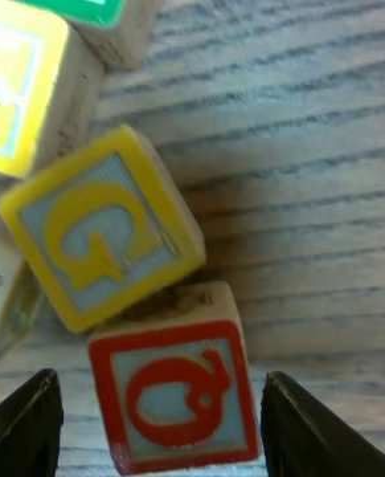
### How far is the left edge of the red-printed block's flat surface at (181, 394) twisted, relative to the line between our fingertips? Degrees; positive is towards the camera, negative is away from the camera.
-4

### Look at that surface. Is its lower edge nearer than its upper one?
No

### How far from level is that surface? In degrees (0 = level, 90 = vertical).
2°

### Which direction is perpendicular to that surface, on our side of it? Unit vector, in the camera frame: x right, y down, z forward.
(-0.01, 0.10, -1.00)

